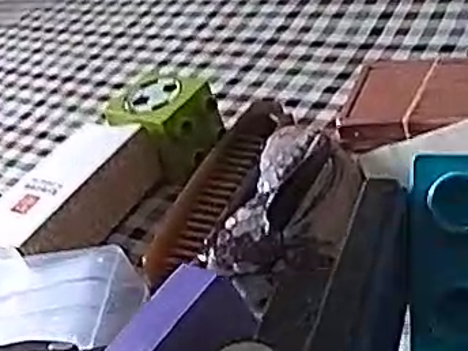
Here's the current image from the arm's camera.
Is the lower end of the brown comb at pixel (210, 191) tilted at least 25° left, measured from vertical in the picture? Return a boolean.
True
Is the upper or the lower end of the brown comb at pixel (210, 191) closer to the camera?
The lower end
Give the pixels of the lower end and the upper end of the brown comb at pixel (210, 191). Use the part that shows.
(147, 283) and (274, 101)
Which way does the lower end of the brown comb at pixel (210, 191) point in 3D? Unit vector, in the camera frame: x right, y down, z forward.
(-0.46, 0.65, -0.61)
